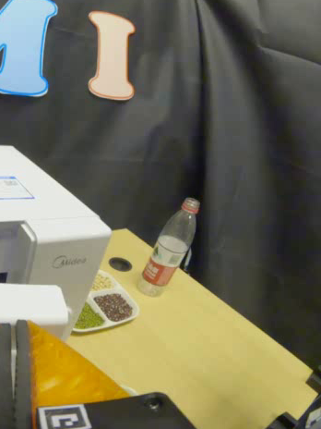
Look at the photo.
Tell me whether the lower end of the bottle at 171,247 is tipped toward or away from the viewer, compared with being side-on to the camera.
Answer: away from the viewer
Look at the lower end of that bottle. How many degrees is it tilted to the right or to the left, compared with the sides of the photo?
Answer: 26° to the left
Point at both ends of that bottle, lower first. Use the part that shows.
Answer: 146,294 and 192,198
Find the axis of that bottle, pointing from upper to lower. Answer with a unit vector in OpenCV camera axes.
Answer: x=-0.34, y=0.92, z=0.20
